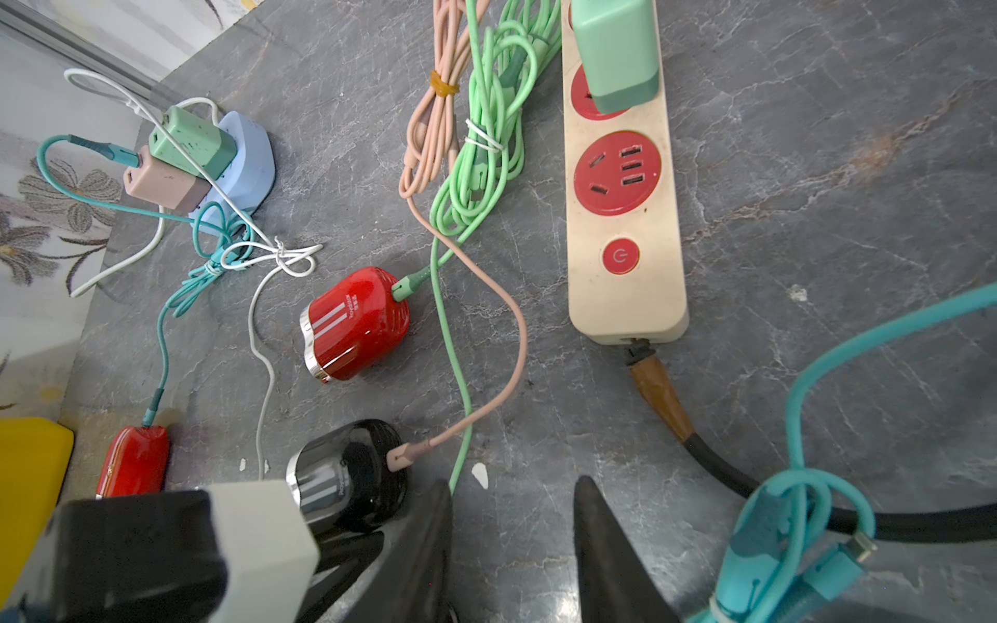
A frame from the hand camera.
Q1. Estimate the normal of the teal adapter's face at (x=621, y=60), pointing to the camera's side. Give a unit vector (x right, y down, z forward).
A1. (-0.05, 0.97, -0.25)

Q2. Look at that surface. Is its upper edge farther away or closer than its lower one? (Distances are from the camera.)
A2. closer

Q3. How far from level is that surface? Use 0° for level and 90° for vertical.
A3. 87°

